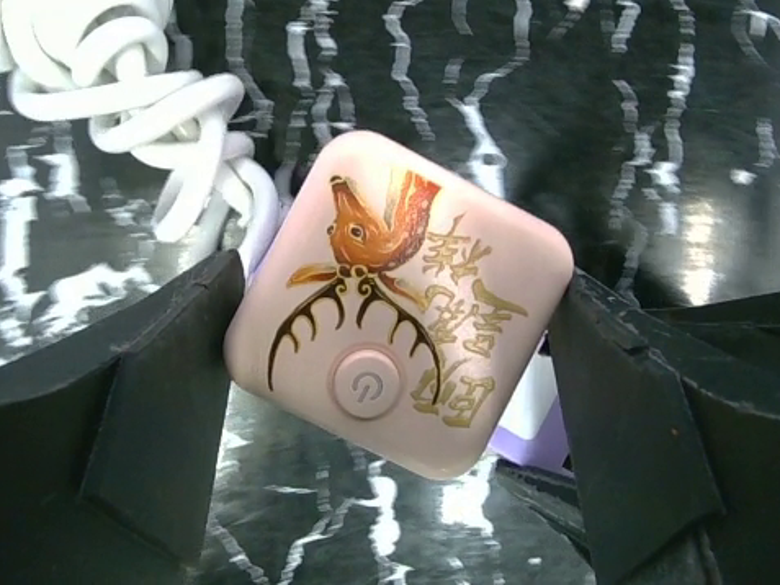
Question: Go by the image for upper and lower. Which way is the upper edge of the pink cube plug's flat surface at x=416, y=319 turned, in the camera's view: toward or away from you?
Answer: Toward me.

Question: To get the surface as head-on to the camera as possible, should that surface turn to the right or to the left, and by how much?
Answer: Turn it to the left by 6 degrees.

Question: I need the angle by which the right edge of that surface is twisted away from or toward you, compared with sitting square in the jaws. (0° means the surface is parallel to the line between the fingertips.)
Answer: Away from me by 4 degrees.

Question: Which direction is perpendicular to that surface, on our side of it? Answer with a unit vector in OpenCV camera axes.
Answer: [0.05, 0.19, -0.98]

